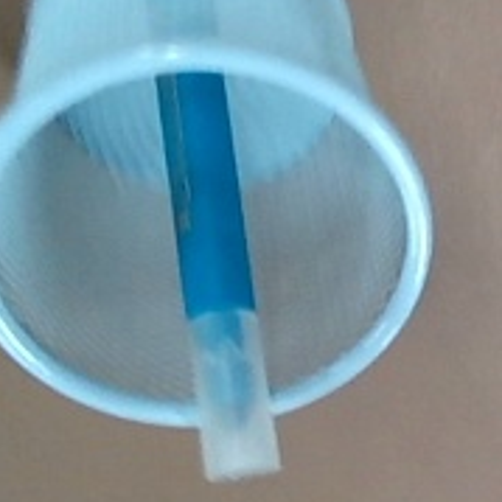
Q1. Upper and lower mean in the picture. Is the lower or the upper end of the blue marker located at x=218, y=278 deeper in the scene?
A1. Upper

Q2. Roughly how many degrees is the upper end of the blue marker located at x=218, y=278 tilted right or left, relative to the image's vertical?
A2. 7 degrees left

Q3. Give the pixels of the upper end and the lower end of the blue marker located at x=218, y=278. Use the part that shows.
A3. x=193, y=75 and x=243, y=477

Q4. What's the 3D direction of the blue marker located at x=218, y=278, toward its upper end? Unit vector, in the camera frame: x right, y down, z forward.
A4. x=-0.11, y=-0.96, z=0.25

